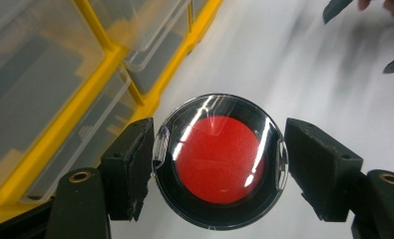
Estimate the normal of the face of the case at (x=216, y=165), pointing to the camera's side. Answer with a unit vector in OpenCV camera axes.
x=0.01, y=-0.29, z=-0.96
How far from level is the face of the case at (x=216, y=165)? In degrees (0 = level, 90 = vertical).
5 degrees
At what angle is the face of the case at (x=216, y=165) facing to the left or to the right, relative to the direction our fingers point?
1 degree right
